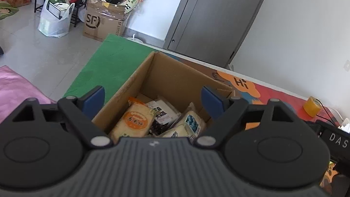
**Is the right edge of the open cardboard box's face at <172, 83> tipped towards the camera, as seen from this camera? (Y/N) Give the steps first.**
Normal (right, down, forward): [-0.22, 0.54, -0.81]
Result: Y

